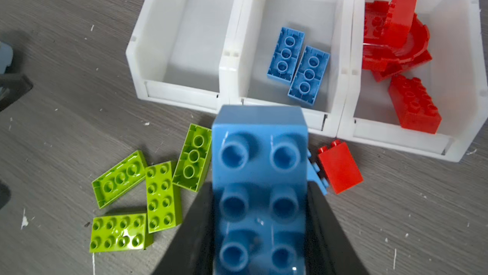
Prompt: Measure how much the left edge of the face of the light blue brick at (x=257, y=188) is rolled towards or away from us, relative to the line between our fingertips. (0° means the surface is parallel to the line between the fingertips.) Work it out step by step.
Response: Normal (right, down, forward): x=-0.05, y=0.37, z=-0.93
Line between the fingertips: x=1.00, y=0.00, z=-0.05
Result: 0°.

